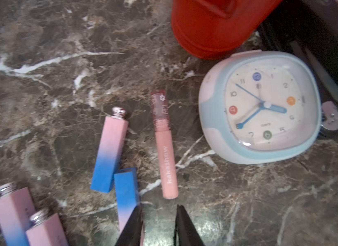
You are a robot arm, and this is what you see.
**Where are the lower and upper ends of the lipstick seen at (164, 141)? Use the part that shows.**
(170, 199) and (158, 89)

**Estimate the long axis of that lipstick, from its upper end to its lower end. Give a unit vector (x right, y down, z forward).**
x=0.13, y=0.98, z=-0.16

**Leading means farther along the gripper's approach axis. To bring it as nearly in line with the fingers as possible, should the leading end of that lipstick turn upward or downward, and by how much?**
Turn it down by 54 degrees

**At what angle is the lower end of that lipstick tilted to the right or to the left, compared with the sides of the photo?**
Right by 7 degrees

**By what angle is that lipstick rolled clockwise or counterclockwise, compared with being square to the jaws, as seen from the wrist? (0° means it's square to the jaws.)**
CCW by 9 degrees

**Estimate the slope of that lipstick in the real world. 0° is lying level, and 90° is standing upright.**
6 degrees

